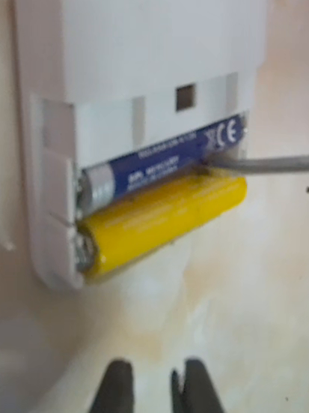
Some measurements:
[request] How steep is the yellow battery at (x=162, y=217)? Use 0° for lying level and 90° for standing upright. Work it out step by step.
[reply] Ends: right (x=245, y=179); left (x=76, y=256)
Axis, left to right (right, down, forward): x=0.74, y=-0.29, z=0.61
Up: x=0.72, y=0.28, z=-0.64
Result: 3 degrees
